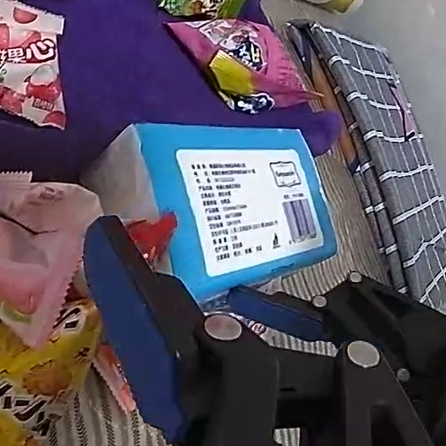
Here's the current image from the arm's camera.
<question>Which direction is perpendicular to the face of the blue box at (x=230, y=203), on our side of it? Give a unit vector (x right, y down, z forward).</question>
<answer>(0.71, -0.33, -0.63)</answer>
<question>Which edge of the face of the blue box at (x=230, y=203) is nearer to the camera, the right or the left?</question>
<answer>Left.</answer>
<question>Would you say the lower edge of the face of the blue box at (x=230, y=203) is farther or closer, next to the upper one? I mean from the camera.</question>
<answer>Closer.</answer>
